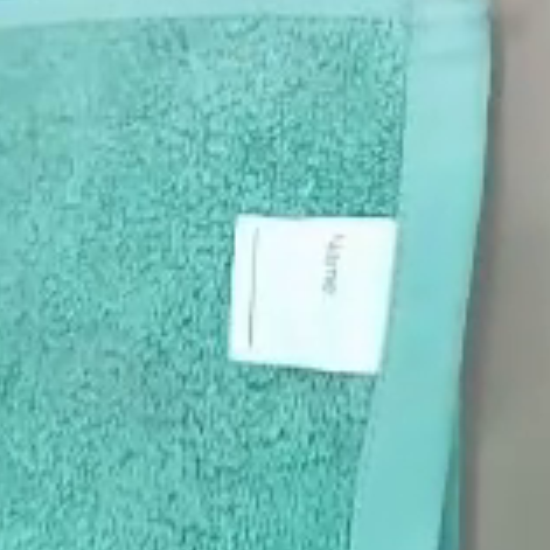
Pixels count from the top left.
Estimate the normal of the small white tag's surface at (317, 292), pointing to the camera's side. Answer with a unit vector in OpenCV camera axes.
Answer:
x=-0.15, y=-0.14, z=-0.98
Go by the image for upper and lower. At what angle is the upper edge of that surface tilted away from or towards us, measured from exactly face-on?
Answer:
Away from us by 7 degrees
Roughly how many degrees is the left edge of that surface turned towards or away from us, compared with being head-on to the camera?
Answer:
Away from us by 7 degrees
